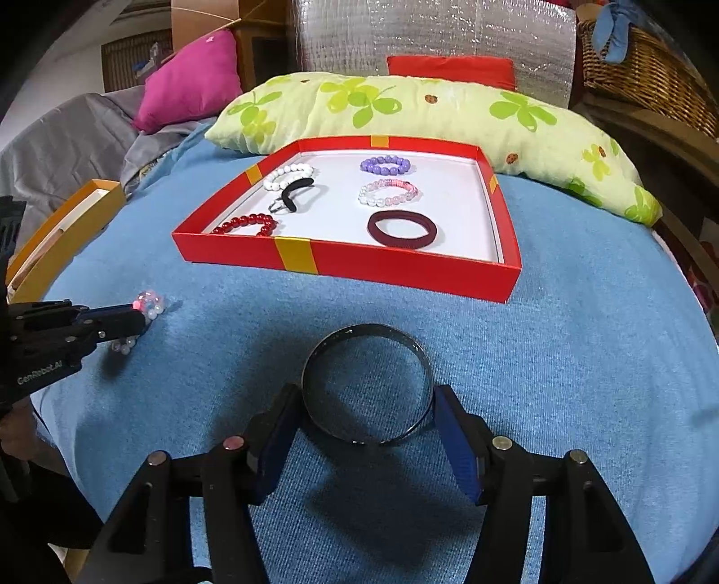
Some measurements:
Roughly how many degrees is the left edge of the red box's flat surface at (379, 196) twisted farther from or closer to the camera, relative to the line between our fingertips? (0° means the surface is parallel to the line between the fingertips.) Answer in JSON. {"direction": "farther", "degrees": 3}
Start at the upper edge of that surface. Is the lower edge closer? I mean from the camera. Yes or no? yes
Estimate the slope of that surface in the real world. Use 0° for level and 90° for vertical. 1°
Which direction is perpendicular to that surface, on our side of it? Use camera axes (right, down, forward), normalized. x=-0.06, y=-0.69, z=-0.72
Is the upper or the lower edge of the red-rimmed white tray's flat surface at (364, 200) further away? upper
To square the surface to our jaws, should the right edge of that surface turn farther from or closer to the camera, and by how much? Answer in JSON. {"turn": "farther", "degrees": 3}
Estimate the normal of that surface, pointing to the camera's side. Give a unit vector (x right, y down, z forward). x=-0.06, y=-0.69, z=-0.72
